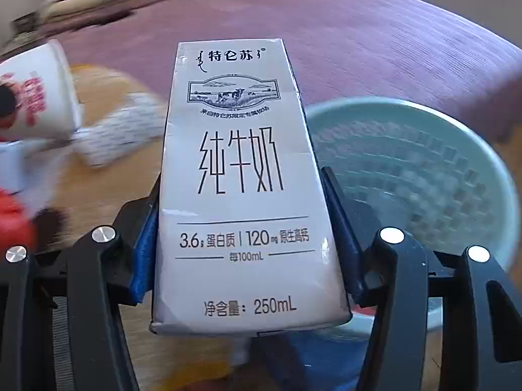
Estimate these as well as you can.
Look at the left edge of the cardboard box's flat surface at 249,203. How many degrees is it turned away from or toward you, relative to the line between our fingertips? 1° away
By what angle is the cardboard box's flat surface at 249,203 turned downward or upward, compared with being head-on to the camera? 25° up
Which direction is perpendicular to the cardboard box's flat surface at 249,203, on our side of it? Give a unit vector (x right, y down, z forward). [0.01, -0.45, -0.89]
